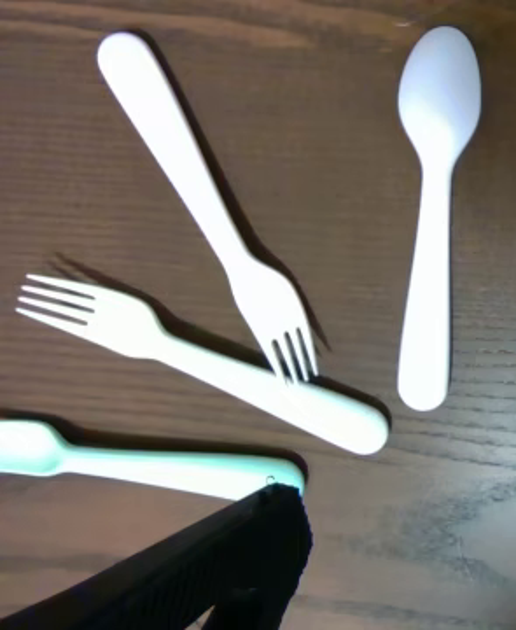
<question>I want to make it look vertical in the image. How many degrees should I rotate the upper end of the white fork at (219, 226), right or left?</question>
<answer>turn it right by 31 deg</answer>
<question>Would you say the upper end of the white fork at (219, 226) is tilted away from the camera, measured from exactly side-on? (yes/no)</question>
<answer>yes</answer>
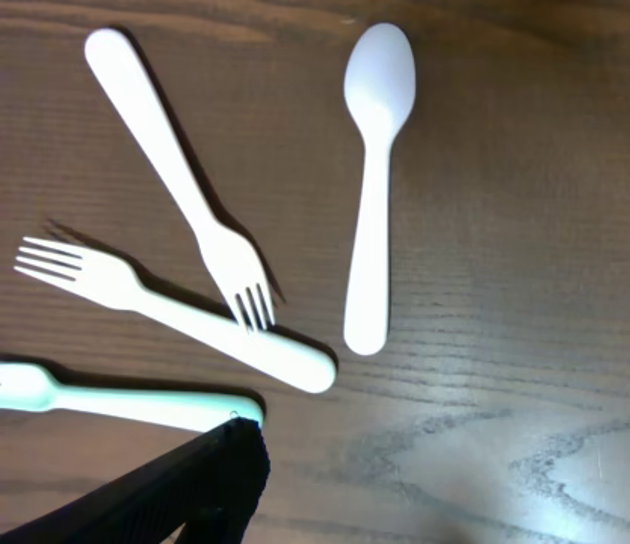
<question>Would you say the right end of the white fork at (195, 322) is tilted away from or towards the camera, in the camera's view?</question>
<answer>towards</answer>
